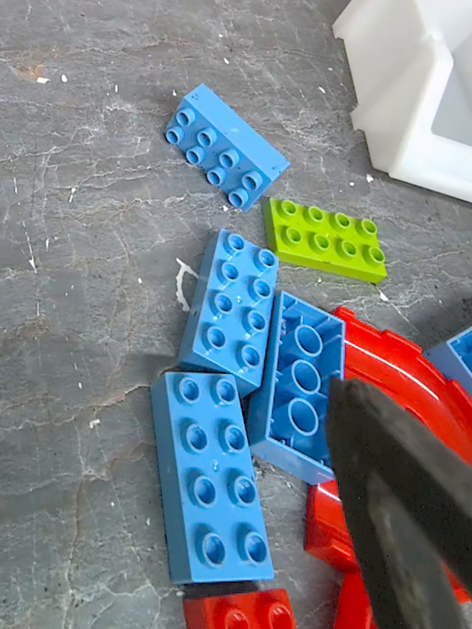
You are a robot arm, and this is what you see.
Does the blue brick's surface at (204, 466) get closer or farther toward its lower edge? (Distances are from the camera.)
Closer

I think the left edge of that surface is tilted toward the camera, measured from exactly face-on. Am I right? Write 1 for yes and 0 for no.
1

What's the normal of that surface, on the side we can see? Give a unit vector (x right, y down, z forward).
[0.44, -0.42, -0.80]

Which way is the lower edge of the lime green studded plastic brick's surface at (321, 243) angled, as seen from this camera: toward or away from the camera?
Toward

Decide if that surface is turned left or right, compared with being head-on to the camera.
Right

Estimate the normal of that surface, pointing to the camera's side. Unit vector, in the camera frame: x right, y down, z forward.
[0.44, -0.34, -0.83]

